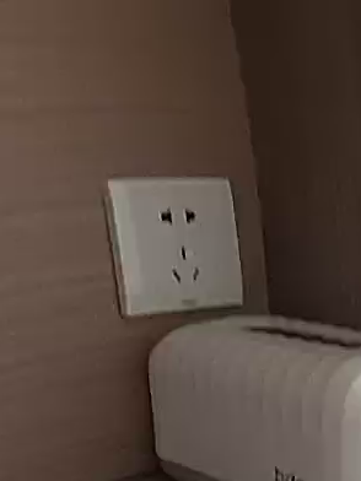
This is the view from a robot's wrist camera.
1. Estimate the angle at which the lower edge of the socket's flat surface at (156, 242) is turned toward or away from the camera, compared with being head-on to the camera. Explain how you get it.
Normal (right, down, forward): (0.58, -0.06, -0.81)
Result: Toward the camera by 4 degrees
